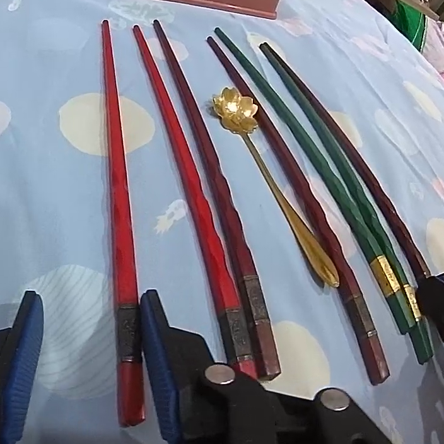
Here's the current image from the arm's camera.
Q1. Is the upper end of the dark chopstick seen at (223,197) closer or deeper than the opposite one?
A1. deeper

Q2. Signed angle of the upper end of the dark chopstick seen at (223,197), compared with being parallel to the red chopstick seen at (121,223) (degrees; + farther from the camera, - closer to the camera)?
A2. -2

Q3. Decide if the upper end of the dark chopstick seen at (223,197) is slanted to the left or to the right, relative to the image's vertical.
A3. to the left

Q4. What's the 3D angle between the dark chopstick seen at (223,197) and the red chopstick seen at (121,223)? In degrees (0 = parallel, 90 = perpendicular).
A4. 3 degrees

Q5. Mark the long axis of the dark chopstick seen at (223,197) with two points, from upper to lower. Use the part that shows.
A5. (154,20) and (271,378)

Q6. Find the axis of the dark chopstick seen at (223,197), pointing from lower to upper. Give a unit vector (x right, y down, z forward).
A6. (-0.25, -0.83, 0.50)

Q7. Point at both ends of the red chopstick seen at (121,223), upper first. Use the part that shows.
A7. (104,21) and (132,426)

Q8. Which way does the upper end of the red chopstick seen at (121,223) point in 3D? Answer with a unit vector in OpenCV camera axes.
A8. (-0.21, -0.83, 0.52)

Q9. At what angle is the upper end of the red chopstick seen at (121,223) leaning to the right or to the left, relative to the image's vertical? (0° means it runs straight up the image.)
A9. 4 degrees to the left

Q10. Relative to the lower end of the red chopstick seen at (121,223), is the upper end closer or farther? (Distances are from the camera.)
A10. farther

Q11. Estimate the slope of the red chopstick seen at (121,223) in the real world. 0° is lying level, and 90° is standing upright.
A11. 1 degree

